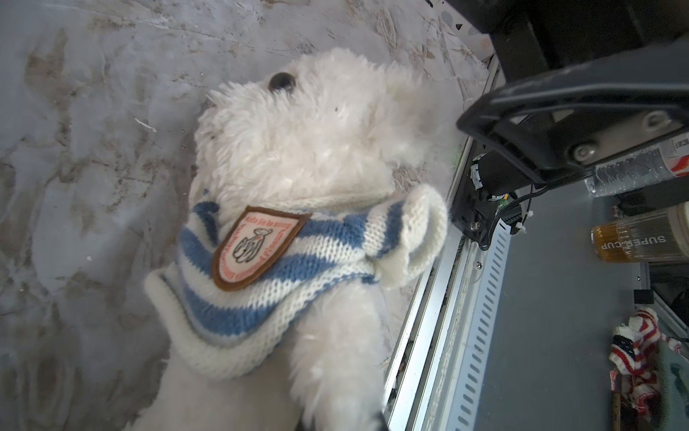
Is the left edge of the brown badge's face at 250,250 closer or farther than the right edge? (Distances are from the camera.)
Farther
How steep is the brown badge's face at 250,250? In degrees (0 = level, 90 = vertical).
48 deg
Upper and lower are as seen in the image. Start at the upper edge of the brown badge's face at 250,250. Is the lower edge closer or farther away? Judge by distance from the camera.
Closer
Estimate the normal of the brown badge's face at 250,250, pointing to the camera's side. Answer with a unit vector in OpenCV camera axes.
[-0.27, -0.66, -0.70]
